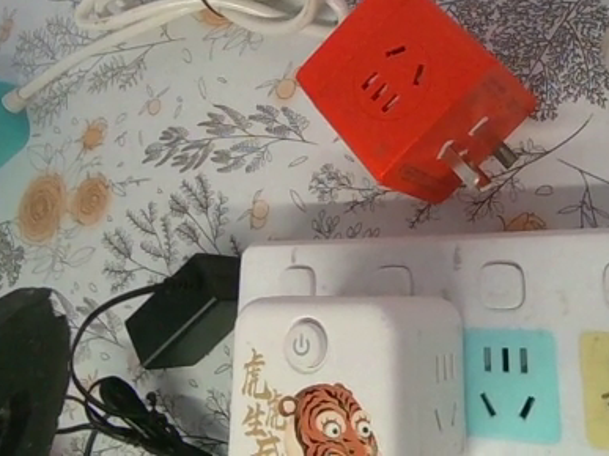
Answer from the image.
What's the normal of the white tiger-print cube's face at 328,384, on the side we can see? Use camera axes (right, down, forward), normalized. [-0.53, -0.10, -0.84]
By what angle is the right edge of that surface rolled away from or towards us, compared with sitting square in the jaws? towards by 24 deg
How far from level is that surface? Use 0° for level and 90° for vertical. 1 deg
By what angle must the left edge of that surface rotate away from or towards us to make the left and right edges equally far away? turn it towards us by 30 deg
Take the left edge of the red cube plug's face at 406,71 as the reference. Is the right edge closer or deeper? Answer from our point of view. closer
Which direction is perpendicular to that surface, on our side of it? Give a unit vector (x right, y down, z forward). [-0.54, -0.11, -0.84]
